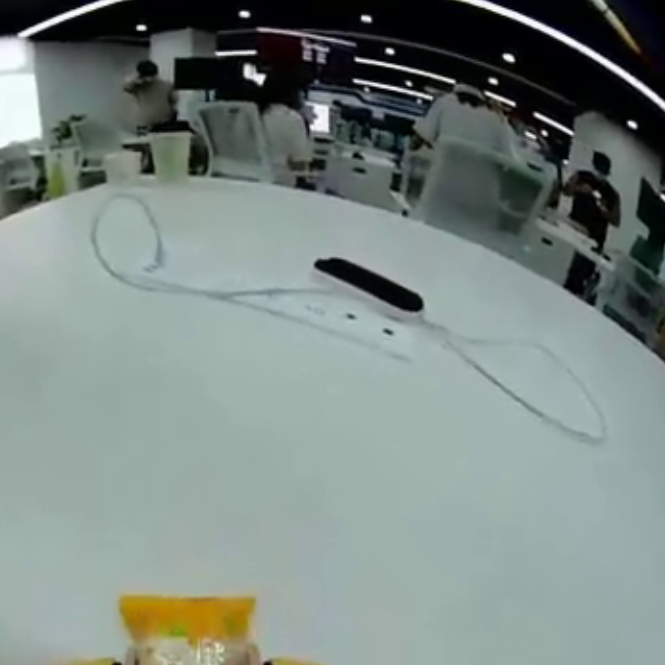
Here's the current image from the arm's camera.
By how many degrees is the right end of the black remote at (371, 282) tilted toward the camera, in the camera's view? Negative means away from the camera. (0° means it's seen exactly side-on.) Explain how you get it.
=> Ends: right (423, 309); left (317, 258)
Axis, left to right (right, down, forward): (0.79, 0.43, -0.43)
Result: 24
